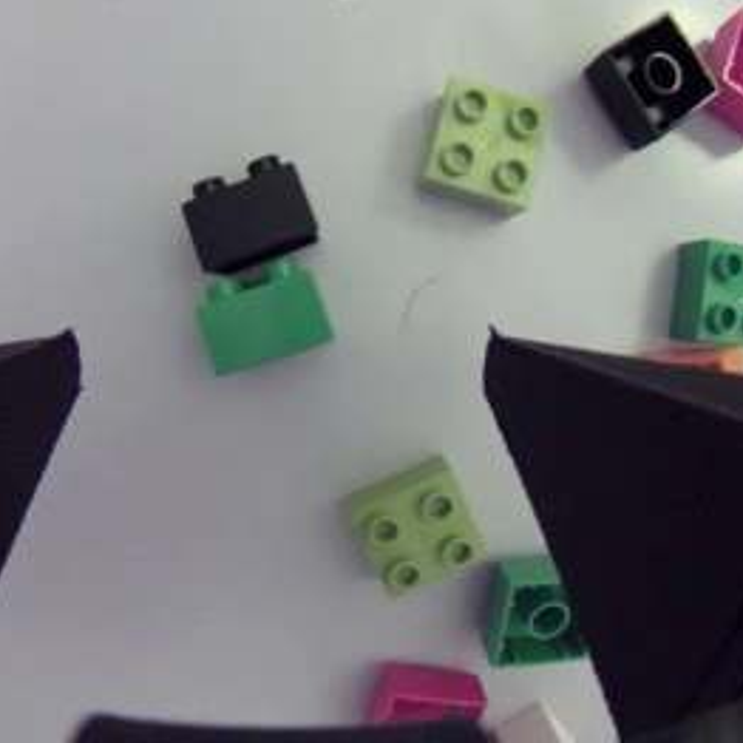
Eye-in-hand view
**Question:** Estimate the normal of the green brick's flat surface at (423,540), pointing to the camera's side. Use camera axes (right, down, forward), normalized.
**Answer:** x=0.07, y=0.11, z=-0.99

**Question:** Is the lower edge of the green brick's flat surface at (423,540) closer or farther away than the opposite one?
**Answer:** farther away

